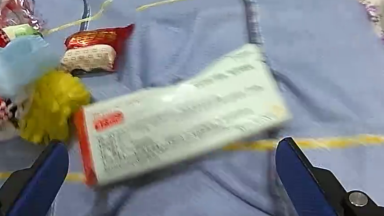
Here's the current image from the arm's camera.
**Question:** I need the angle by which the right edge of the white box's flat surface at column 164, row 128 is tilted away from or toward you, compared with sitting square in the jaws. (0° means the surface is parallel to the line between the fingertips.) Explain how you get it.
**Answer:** Normal (right, down, forward): x=-0.05, y=-0.29, z=-0.95
Line between the fingertips: x=1.00, y=0.00, z=0.07
Result: 7 deg toward me

